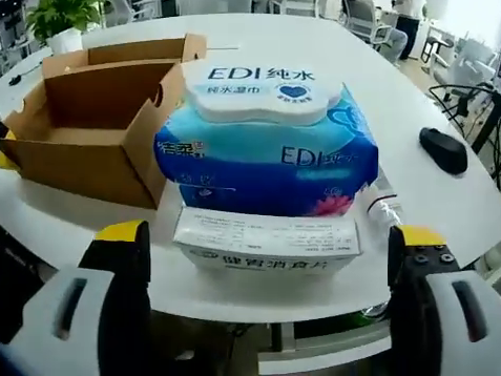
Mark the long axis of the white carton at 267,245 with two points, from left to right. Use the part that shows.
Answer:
174,232 and 361,245
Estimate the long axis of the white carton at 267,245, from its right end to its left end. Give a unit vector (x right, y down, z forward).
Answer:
x=-0.99, y=-0.09, z=0.09
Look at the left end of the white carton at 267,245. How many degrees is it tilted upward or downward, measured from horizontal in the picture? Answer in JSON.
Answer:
{"direction": "up", "degrees": 4}
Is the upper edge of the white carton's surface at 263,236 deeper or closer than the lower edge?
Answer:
deeper
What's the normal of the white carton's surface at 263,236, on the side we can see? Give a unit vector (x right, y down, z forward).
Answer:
x=-0.03, y=-0.56, z=-0.83
